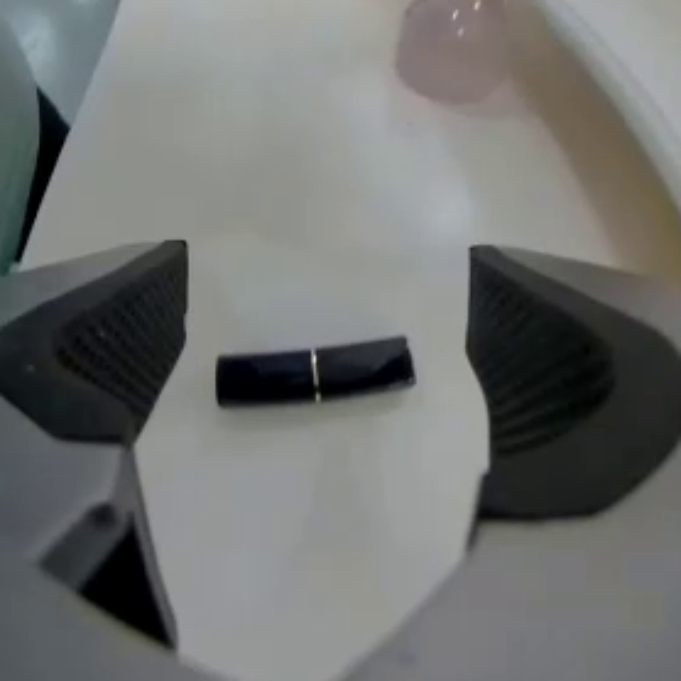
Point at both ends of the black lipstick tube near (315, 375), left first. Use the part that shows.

(216, 382) and (412, 360)

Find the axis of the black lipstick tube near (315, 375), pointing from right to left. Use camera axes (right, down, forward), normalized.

x=-0.99, y=0.13, z=-0.05

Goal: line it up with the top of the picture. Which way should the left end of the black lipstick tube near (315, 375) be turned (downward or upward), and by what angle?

turn it 6 degrees up

